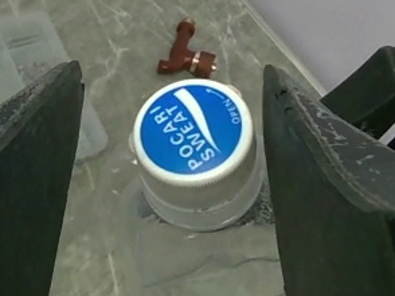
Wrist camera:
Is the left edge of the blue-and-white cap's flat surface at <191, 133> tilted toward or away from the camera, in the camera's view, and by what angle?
9 degrees away.
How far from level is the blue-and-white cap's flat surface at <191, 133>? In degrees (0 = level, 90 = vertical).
30 degrees.
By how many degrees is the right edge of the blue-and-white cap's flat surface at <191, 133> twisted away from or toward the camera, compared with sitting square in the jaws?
8 degrees toward.
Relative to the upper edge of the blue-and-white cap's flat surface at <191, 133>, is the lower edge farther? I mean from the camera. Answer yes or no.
No.
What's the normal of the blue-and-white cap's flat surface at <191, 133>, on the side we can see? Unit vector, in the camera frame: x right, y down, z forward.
[-0.13, -0.43, -0.89]
